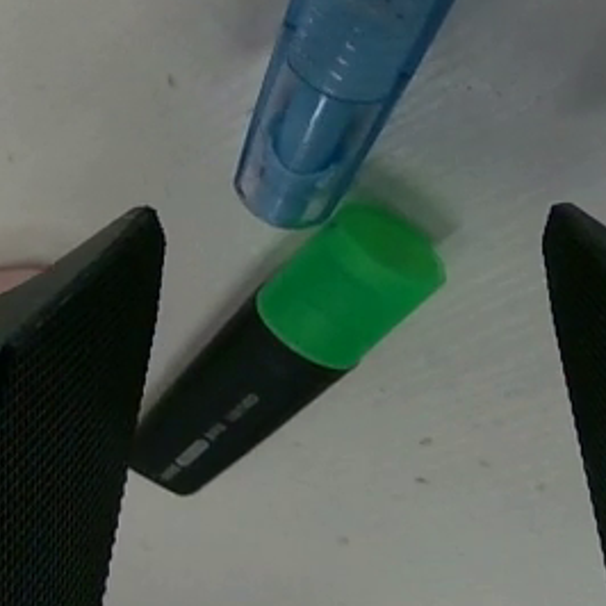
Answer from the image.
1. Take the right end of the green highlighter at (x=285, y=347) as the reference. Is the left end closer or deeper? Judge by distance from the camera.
deeper
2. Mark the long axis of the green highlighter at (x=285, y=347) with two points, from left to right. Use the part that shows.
(x=146, y=483) and (x=413, y=223)
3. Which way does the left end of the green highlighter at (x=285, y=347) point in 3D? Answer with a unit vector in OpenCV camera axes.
x=-0.53, y=0.52, z=0.67
